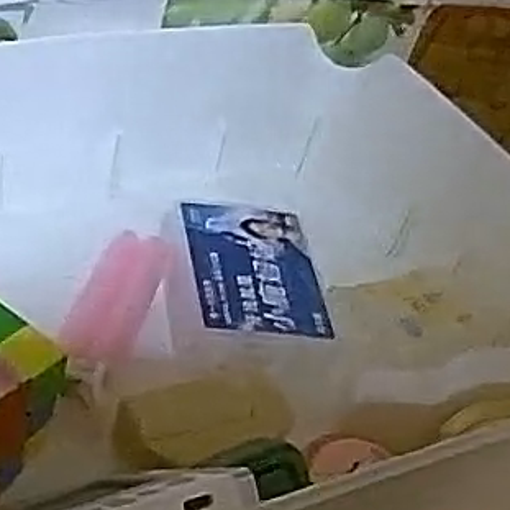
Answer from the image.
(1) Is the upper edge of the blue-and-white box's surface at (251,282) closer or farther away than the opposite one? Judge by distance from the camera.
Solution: farther away
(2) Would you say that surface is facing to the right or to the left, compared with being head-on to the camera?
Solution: right
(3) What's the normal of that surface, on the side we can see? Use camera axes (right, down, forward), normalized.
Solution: x=0.26, y=-0.76, z=-0.59
